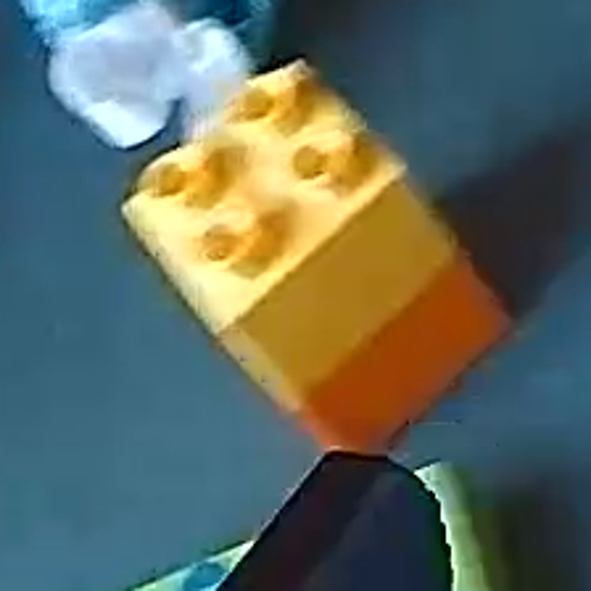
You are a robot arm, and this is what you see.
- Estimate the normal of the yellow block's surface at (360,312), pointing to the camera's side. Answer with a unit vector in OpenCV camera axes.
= (0.44, 0.54, -0.72)
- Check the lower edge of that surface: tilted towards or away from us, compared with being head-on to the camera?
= away
